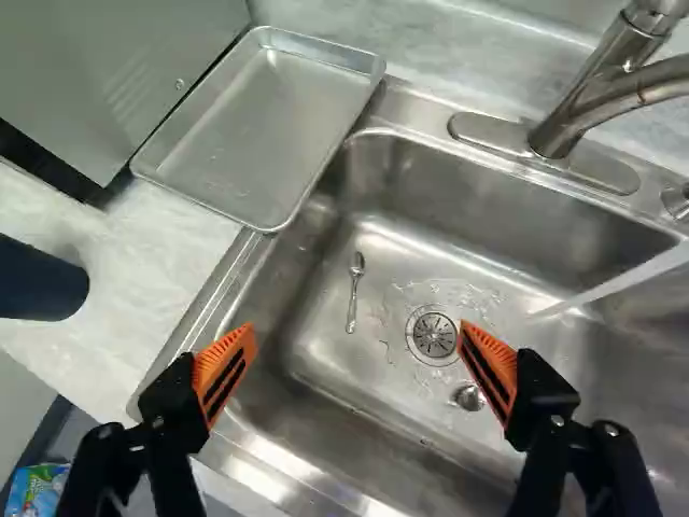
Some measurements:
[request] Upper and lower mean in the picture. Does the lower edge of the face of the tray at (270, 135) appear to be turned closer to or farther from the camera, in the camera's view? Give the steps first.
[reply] Normal (right, down, forward): (-0.06, -0.36, -0.93)
Result: Closer
